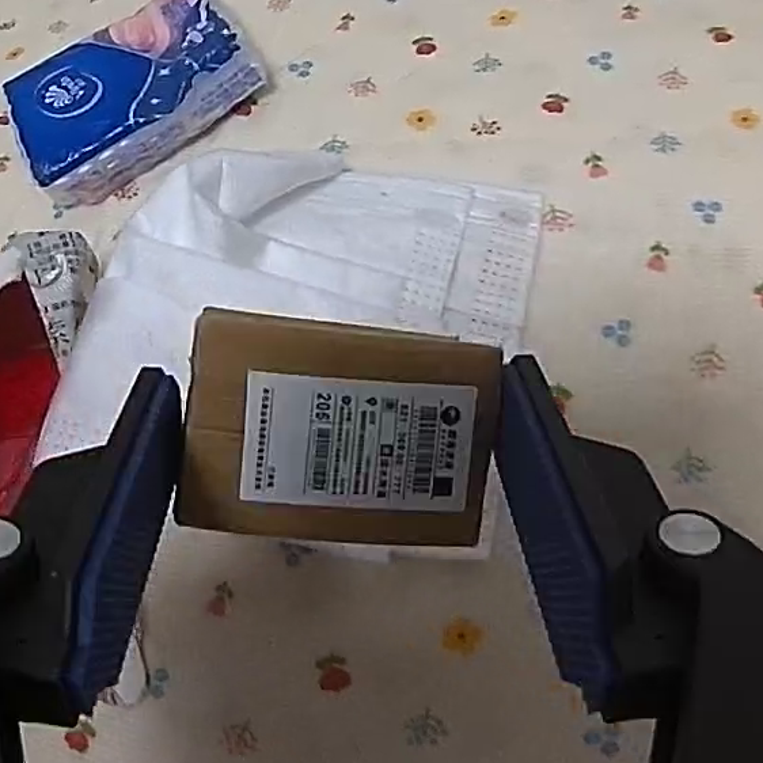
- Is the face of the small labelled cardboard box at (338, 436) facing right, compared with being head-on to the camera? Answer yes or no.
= Yes.
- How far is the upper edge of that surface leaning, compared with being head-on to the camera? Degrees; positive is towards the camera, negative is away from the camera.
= 4
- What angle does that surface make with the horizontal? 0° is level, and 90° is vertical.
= 34 degrees.
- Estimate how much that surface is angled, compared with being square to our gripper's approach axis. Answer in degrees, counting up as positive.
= 30
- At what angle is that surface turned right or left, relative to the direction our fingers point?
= 11 degrees right.
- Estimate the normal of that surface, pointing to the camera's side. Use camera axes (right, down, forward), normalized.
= (0.23, 0.00, -0.97)
